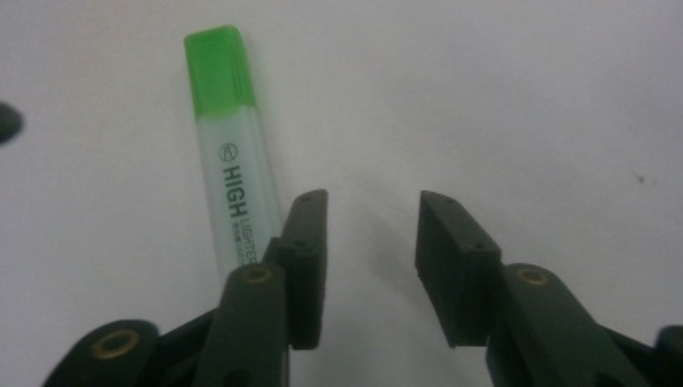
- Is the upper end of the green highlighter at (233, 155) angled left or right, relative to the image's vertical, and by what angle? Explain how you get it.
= Ends: upper (208, 27); lower (255, 270)
Result: left by 11 degrees
